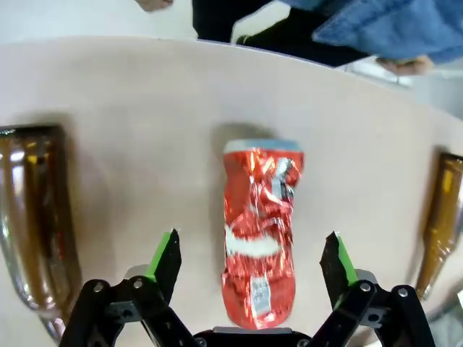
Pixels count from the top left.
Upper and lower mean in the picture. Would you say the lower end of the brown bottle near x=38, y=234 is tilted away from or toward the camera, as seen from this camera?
Away.
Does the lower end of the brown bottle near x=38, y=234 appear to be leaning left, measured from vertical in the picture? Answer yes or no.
No.
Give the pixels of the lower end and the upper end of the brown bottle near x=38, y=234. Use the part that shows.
x=64, y=340 and x=34, y=125
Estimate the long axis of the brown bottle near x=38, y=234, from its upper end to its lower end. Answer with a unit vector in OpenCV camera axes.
(-0.14, 0.97, 0.19)
